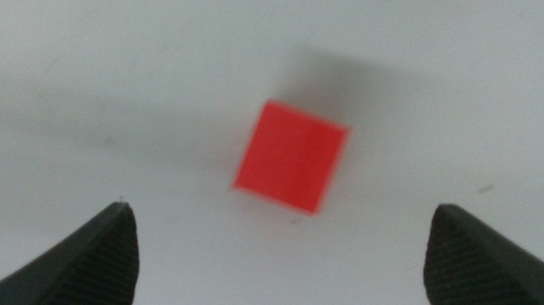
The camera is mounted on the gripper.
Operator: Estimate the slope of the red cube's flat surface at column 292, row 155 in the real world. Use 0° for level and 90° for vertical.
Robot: 6°.
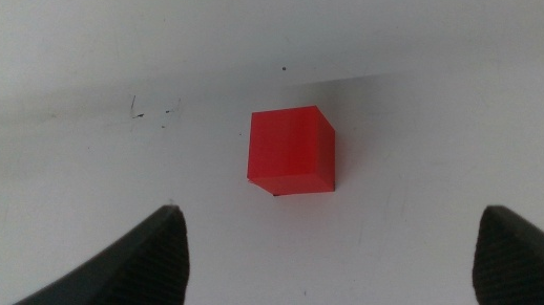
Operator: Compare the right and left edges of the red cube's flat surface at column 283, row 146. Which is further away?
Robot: The left edge.
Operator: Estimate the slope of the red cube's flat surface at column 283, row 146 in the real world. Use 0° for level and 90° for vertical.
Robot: 7°.
